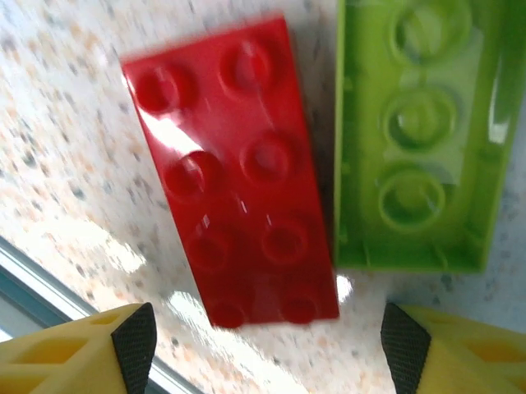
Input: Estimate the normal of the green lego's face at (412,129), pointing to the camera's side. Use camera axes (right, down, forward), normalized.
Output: x=-0.12, y=0.35, z=-0.93
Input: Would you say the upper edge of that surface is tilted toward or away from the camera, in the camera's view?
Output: toward
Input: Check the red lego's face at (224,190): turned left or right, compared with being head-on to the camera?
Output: left
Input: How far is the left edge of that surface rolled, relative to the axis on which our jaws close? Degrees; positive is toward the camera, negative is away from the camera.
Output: -7
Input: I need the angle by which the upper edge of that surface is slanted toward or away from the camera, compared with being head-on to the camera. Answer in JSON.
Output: {"direction": "toward", "degrees": 18}
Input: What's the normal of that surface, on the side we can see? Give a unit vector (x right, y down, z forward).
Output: x=-0.13, y=0.32, z=-0.94
